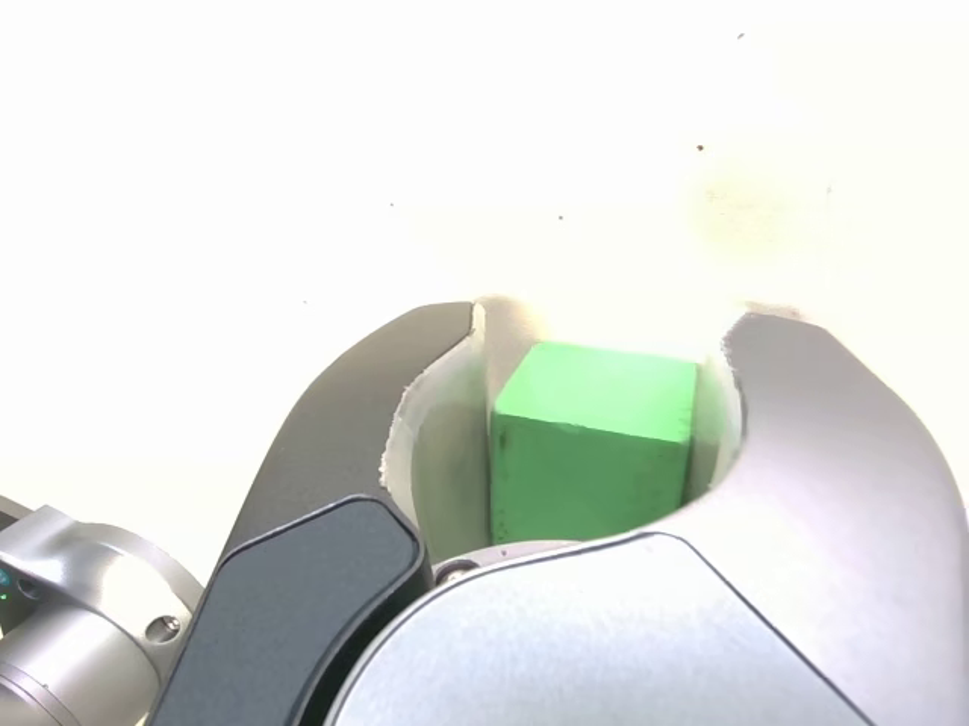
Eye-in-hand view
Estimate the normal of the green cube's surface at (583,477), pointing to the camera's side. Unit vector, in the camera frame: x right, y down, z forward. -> [-0.33, 0.32, -0.89]
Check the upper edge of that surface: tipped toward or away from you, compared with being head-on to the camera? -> toward me
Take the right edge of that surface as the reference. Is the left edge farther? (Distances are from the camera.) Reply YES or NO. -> YES
